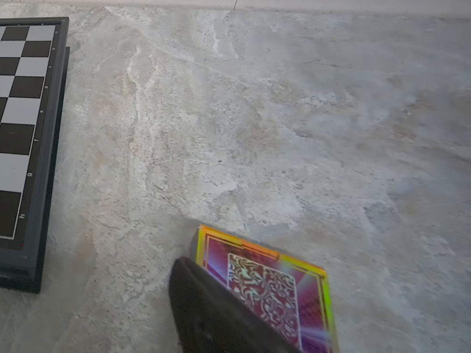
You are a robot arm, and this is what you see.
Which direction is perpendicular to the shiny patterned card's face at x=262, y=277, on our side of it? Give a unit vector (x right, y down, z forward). x=0.26, y=-0.53, z=-0.81
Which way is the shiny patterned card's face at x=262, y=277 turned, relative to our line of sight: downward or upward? Upward.
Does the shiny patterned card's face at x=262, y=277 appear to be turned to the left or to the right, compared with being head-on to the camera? To the right.
